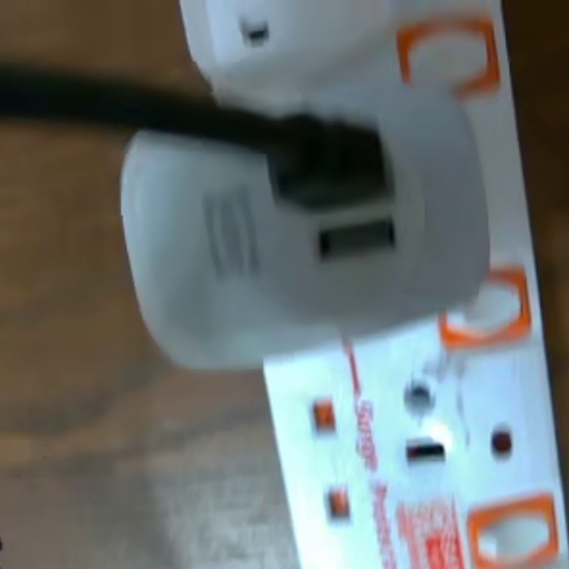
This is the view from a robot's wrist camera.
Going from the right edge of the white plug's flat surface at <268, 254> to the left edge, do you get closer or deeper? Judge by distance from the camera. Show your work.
Normal (right, down, forward): [-0.22, 0.11, -0.97]
Result: Deeper.
